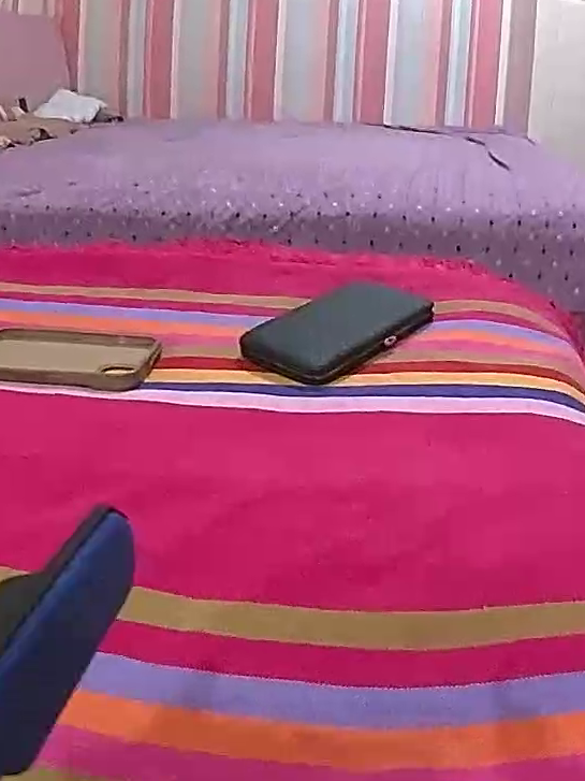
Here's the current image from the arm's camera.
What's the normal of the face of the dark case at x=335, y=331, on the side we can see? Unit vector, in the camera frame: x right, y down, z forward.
(-0.02, -0.85, -0.53)
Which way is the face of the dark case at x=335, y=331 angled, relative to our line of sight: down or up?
up
